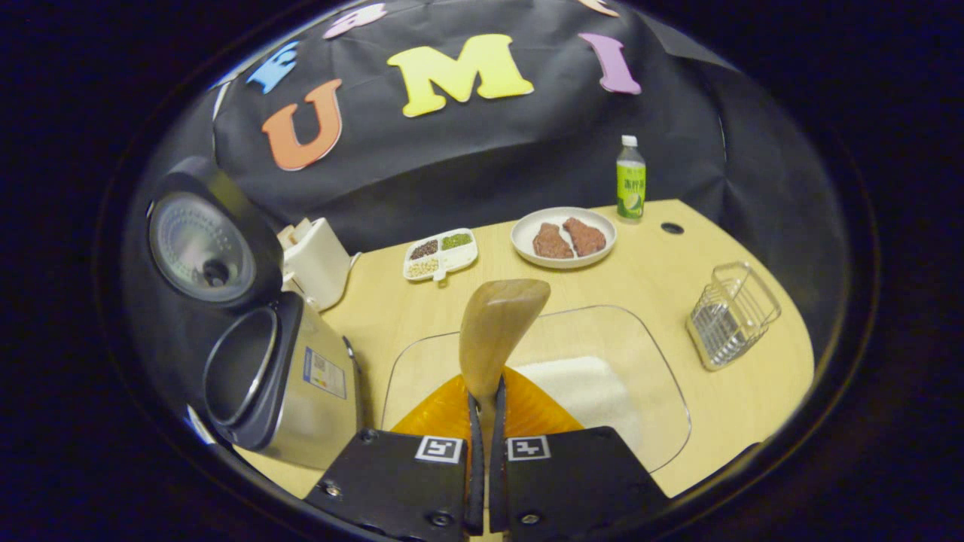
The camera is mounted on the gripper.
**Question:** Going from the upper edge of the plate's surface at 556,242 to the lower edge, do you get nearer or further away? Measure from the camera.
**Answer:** nearer

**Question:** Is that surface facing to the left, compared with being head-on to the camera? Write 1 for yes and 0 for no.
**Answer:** 1

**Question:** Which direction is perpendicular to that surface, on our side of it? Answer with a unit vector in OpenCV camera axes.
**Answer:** (-0.28, -0.73, -0.63)

